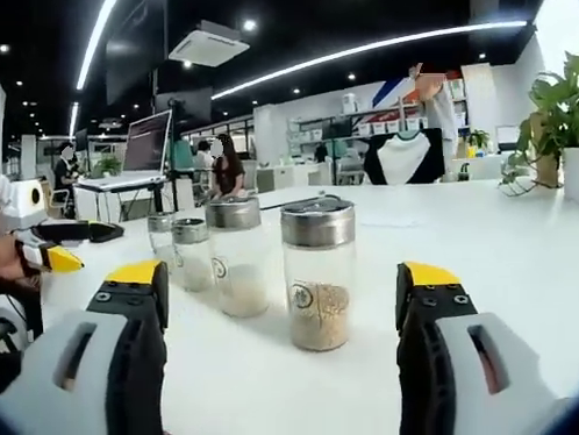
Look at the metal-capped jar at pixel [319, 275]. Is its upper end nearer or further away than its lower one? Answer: nearer
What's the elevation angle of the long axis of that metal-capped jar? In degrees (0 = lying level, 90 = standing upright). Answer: 89 degrees
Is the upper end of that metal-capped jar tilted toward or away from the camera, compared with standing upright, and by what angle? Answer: toward by 1 degree
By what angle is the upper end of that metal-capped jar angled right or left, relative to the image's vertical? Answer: left by 2 degrees
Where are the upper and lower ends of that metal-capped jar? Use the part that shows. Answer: [315, 197] and [321, 350]
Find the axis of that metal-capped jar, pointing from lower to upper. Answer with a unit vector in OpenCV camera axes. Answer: (-0.08, -0.97, -0.24)
